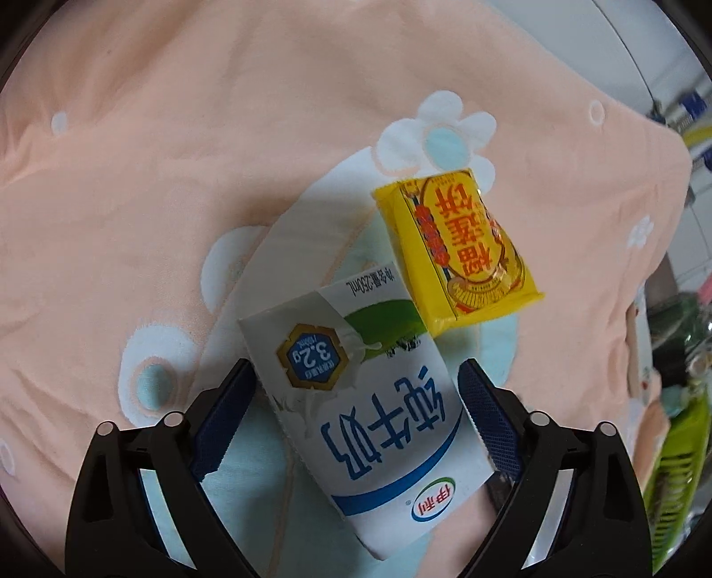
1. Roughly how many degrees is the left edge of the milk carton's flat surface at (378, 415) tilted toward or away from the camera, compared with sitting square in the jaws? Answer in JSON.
{"direction": "toward", "degrees": 17}
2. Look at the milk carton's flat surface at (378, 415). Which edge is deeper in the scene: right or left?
right
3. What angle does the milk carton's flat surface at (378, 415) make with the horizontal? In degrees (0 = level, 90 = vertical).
2 degrees
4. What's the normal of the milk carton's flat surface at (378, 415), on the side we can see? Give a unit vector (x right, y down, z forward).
x=0.30, y=-0.30, z=-0.90
